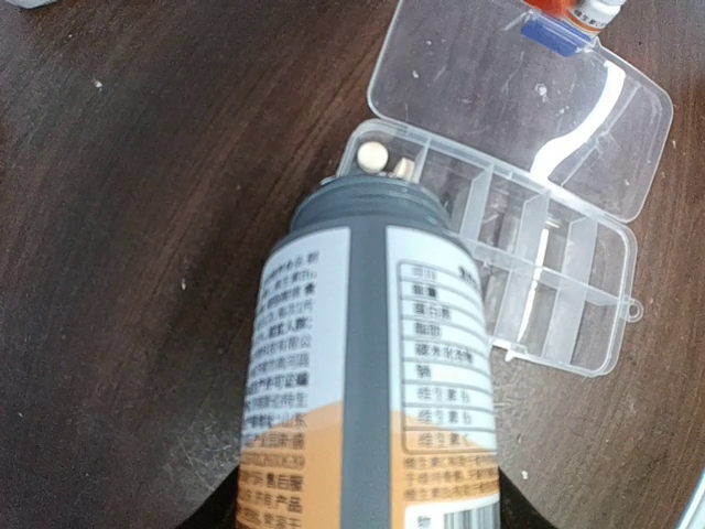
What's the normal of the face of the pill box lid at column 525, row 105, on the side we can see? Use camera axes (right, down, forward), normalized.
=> (0.07, -0.12, -0.99)
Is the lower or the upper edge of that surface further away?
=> The upper edge.
